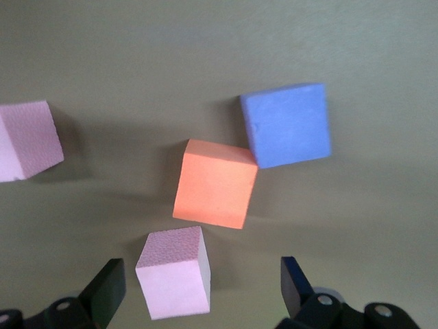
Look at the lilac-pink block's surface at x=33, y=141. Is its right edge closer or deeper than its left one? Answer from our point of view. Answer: deeper
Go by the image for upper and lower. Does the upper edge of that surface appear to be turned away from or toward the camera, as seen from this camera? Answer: away from the camera
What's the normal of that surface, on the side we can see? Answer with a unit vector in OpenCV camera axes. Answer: (0.99, -0.15, -0.04)
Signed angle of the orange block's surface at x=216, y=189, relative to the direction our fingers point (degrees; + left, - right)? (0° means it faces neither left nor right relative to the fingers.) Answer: -1
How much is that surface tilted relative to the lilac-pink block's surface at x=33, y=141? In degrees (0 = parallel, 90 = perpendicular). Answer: 89 degrees
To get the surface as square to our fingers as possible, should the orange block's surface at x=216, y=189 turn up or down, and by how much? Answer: turn it up by 11 degrees
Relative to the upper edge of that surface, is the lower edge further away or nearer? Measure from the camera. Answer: further away
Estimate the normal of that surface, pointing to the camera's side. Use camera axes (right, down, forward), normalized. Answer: (0.02, 0.30, -0.95)
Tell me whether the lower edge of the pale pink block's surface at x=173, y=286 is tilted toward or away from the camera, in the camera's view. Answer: away from the camera
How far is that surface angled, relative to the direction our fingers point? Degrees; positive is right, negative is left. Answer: 1
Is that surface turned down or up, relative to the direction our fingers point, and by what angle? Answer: down by 4 degrees
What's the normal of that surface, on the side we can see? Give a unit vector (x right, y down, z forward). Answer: (0.03, 0.19, -0.98)
